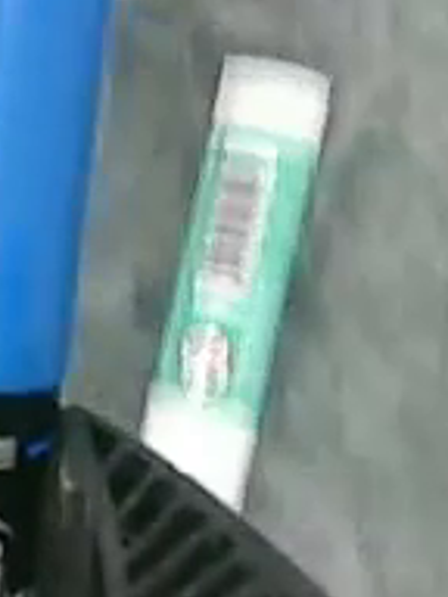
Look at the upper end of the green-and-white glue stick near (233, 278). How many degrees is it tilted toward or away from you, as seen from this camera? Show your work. Ends: upper (282, 61); lower (184, 496)
Axis, lower to upper (right, down, forward): [0.22, -0.97, -0.03]
Result: 1 degree toward
